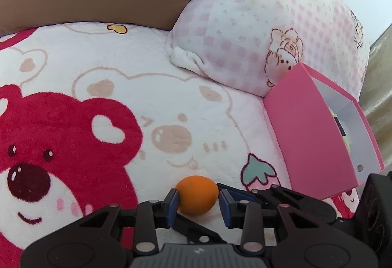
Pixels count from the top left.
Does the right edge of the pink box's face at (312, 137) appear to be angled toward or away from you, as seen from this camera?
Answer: Toward
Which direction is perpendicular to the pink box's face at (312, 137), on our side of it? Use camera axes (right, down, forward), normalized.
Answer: [-0.93, -0.03, -0.36]
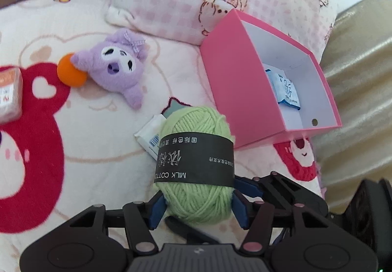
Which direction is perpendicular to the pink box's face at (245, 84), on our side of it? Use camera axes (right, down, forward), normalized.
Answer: [-0.87, 0.09, -0.49]
